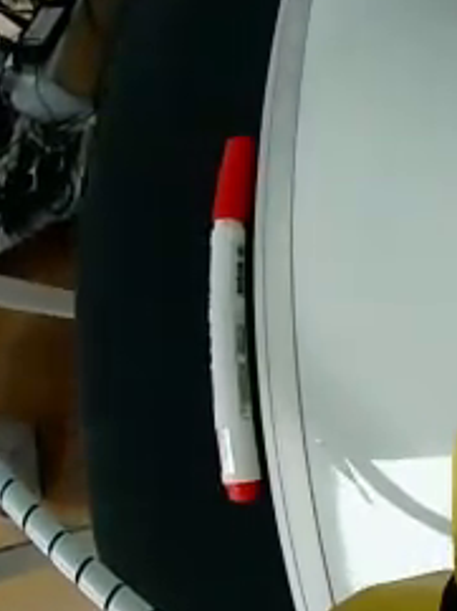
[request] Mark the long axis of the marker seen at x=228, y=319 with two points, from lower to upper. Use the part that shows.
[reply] x=244, y=501 and x=238, y=137
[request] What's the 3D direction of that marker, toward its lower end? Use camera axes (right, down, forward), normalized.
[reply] (0.02, 0.98, -0.22)
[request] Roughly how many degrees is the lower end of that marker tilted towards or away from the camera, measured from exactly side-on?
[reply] 12° towards the camera
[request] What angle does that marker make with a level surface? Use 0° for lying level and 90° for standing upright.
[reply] 1°
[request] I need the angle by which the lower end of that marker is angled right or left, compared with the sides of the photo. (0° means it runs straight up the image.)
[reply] 1° right
